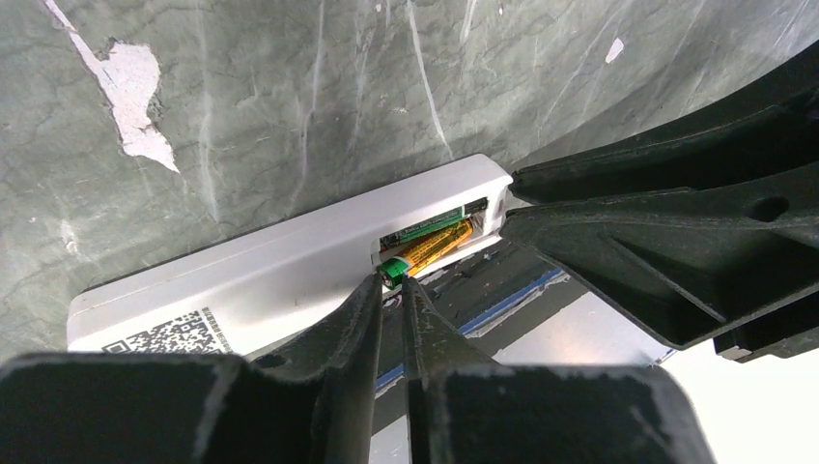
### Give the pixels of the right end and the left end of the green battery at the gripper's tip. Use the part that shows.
x=487, y=202 and x=379, y=246

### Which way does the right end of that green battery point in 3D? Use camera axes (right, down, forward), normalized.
[0.88, -0.36, 0.32]

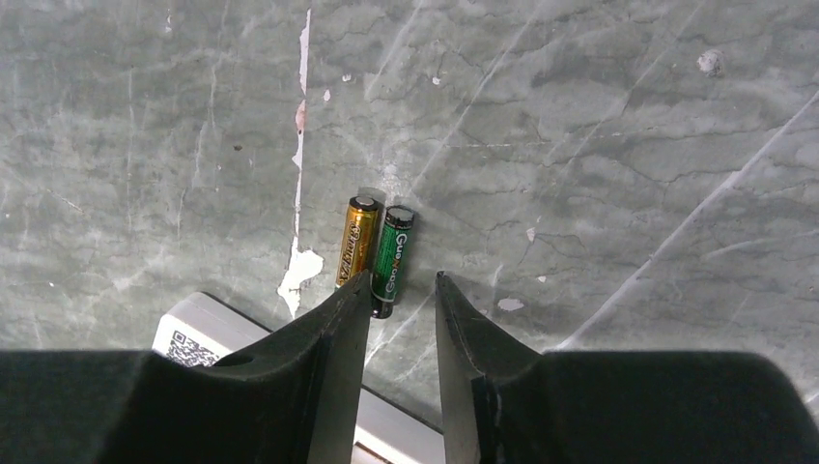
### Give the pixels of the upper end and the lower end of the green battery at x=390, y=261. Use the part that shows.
x=401, y=205 and x=379, y=318

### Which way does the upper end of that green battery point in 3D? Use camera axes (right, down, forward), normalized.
[0.18, -0.88, -0.44]

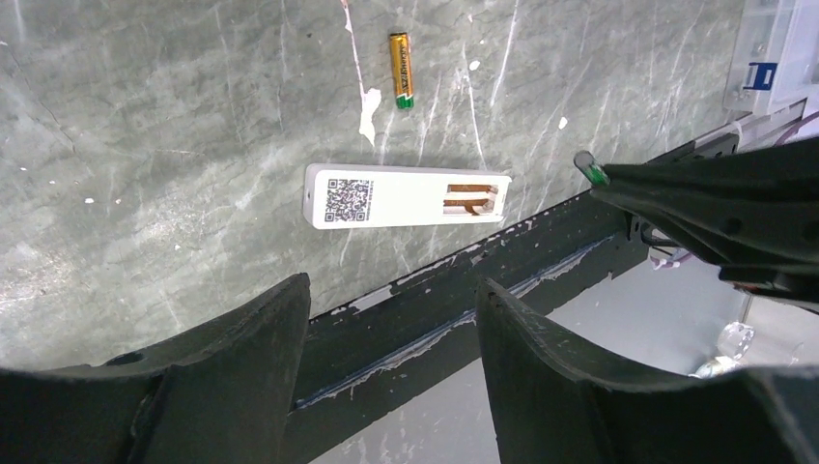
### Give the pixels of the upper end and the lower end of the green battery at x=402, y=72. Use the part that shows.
x=398, y=33 and x=405, y=109

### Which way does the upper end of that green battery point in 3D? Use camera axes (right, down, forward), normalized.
[-0.09, -0.90, -0.42]

